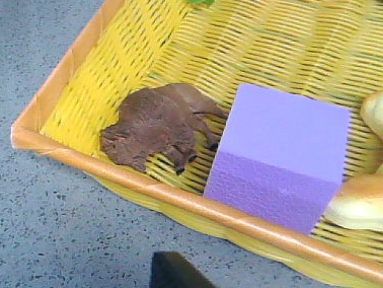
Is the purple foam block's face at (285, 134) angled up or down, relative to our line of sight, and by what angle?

45 degrees up

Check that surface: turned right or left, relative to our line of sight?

right

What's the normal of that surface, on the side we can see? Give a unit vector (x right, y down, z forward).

(0.16, -0.67, -0.73)

